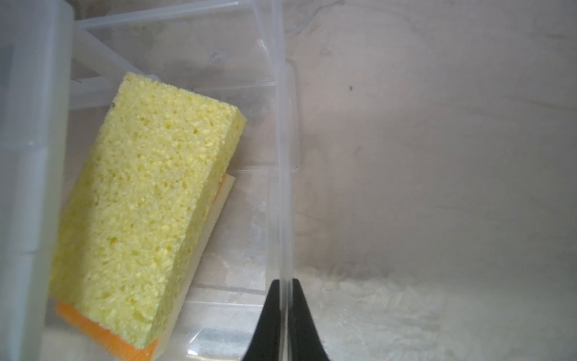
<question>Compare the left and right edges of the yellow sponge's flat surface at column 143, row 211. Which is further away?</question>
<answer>left</answer>
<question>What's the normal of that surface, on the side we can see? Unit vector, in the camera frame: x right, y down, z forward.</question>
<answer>x=-0.11, y=-0.14, z=-0.98</answer>
